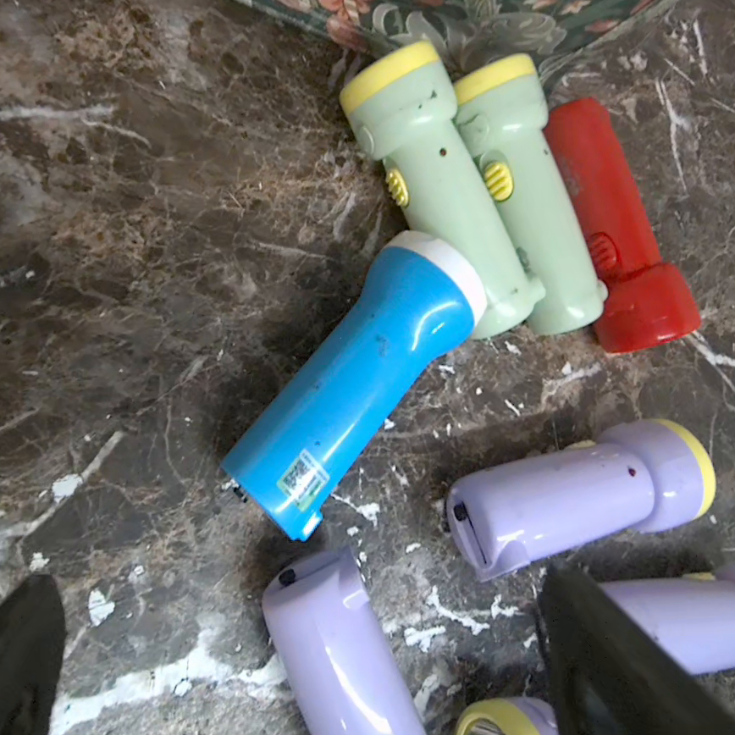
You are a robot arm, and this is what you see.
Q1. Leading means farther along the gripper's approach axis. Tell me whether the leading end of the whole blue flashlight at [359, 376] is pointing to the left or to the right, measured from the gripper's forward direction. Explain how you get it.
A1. Ends: upper [456, 250]; lower [258, 505]
Axis, lower to upper (right, down, forward): x=0.62, y=-0.75, z=0.25
Fingers: x=-0.10, y=-0.57, z=0.82
Result: To the right

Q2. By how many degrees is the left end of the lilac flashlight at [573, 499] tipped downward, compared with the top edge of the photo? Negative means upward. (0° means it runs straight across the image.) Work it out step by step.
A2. Ends: left [452, 535]; right [710, 459]
Result: 17

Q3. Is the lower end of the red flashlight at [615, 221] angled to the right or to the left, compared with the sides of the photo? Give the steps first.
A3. Ends: lower [660, 344]; upper [571, 101]
Result: To the right

